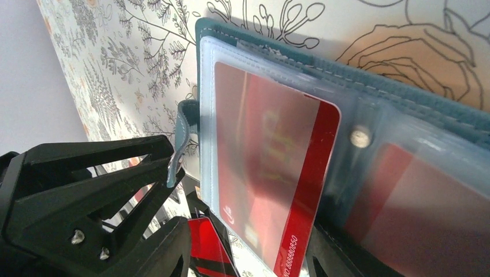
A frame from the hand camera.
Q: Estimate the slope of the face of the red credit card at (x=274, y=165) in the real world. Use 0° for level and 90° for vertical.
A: 2 degrees
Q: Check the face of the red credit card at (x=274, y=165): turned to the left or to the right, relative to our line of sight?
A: to the left
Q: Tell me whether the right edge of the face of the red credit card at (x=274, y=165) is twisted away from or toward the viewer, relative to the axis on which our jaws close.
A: toward the viewer
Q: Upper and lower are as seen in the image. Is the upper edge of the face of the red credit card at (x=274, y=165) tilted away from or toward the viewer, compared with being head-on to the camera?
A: toward the viewer
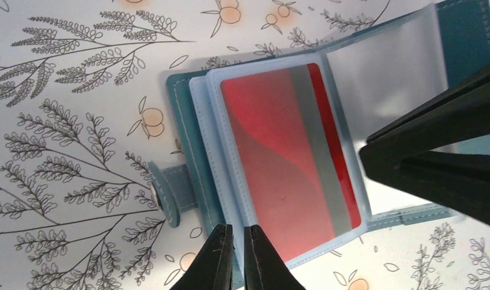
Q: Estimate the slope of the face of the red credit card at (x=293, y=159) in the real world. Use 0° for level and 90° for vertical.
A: 5 degrees
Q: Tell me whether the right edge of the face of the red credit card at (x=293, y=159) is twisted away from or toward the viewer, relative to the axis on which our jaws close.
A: away from the viewer
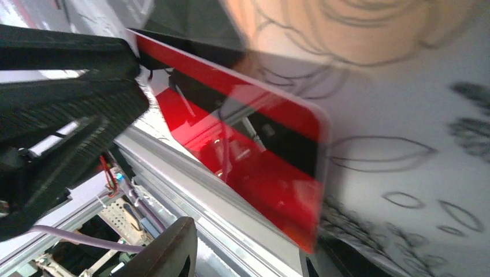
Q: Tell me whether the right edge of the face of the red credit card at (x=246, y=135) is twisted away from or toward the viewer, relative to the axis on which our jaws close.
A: toward the viewer
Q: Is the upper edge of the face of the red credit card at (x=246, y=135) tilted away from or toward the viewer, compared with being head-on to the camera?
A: toward the viewer
